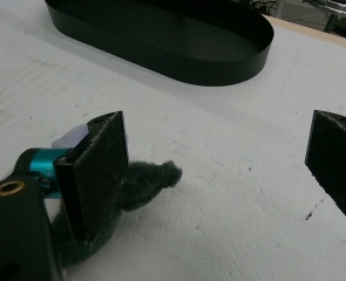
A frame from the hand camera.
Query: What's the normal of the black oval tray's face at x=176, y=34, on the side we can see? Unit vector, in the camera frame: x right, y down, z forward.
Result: (0.00, -0.63, -0.78)
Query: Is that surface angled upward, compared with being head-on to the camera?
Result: Yep
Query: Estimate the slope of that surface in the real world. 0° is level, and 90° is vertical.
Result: 1°
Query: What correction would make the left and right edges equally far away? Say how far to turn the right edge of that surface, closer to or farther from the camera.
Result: Turn it 3° closer to the camera
